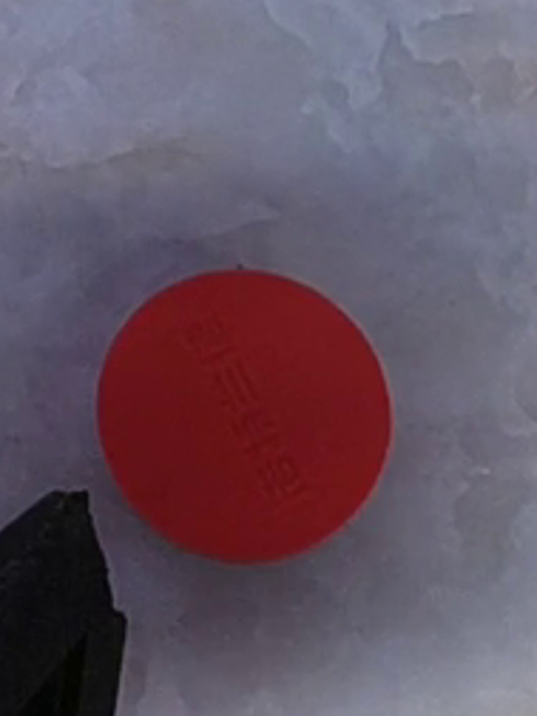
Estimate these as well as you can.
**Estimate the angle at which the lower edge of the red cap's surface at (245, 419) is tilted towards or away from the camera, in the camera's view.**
Towards by 7 degrees

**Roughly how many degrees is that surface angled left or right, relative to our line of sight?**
Right by 3 degrees

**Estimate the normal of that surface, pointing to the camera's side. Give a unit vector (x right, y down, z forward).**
x=0.08, y=-0.19, z=-0.98

